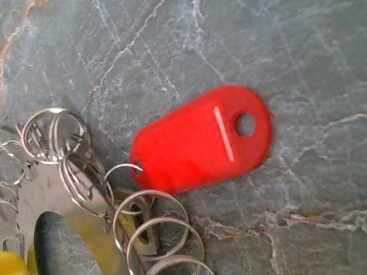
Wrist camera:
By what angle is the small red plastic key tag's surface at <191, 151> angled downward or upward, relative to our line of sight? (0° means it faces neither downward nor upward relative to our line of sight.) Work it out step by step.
Normal (right, down, forward): [-0.64, 0.09, -0.77]
Result: downward by 9°
